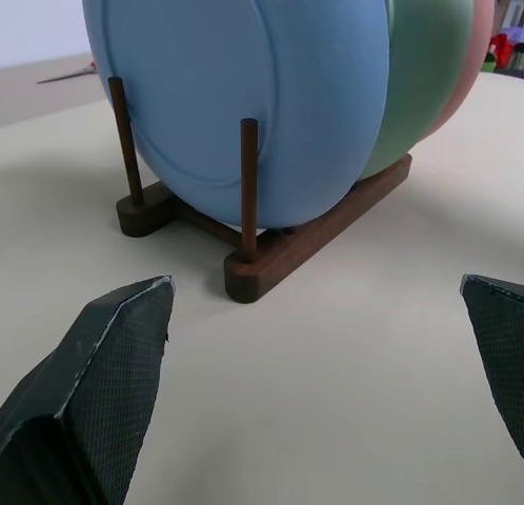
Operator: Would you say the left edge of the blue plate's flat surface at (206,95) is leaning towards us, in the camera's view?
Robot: no
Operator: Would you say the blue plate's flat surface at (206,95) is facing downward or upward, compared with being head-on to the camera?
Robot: down
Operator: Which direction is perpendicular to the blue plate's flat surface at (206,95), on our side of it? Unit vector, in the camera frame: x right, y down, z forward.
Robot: [-0.66, 0.47, -0.58]
